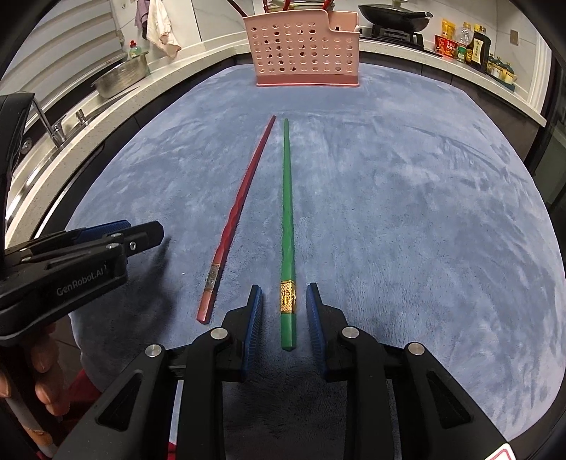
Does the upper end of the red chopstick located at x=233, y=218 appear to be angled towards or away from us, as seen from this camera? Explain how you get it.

Ends: upper x=274, y=115; lower x=201, y=323
Axis, lower to upper (right, down, forward): x=0.16, y=-0.82, z=0.55
Result: Away from us.

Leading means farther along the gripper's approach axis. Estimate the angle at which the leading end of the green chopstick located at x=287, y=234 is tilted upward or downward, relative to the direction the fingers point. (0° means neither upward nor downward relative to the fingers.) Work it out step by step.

Ends: upper x=286, y=118; lower x=288, y=351
Axis, lower to upper (right, down, forward): x=0.01, y=-0.82, z=0.58
Fingers: x=0.00, y=-0.22, z=0.98
Result: Upward by 42°.

